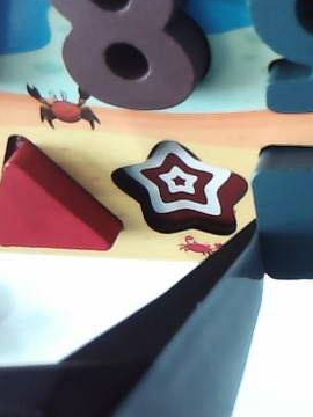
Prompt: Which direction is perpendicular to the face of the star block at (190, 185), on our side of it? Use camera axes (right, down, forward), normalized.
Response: (-0.32, 0.69, -0.65)

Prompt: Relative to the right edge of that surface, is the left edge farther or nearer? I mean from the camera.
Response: Farther.

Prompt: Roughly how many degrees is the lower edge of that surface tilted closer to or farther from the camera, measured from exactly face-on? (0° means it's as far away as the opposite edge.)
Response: 44 degrees farther.

